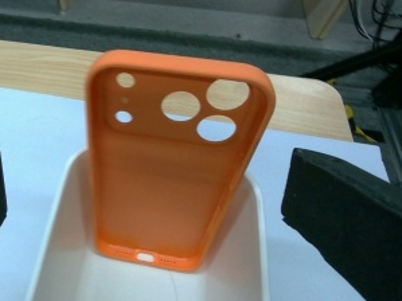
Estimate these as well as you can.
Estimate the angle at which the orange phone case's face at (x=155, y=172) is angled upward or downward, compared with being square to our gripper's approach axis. 22° down
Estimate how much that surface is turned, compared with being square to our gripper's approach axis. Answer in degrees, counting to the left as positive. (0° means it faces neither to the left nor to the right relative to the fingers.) 12
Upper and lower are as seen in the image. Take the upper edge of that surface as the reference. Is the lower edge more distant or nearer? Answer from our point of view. more distant
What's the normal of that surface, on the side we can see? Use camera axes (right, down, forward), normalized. x=0.02, y=0.65, z=-0.76
